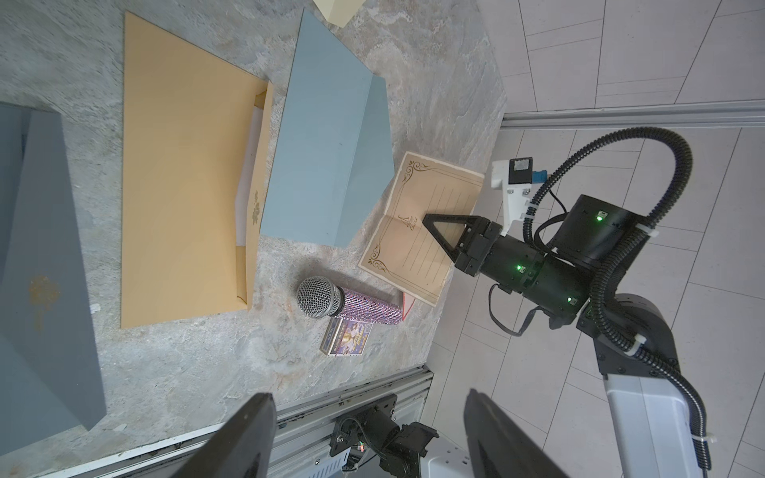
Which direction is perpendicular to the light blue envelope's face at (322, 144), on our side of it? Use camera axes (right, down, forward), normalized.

(0.75, 0.25, -0.62)

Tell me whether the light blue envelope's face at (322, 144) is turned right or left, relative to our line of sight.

Right.

